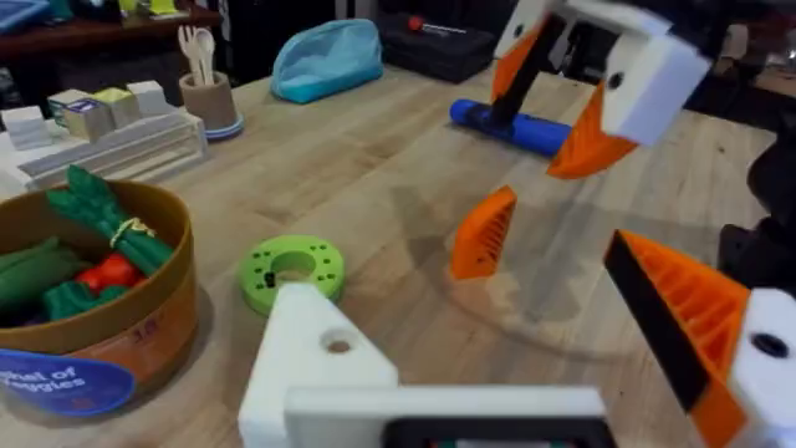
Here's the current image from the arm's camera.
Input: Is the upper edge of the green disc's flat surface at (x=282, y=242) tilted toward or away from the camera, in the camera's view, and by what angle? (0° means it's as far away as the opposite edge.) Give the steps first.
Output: Normal (right, down, forward): (0.09, -0.79, -0.61)
Result: 50° away
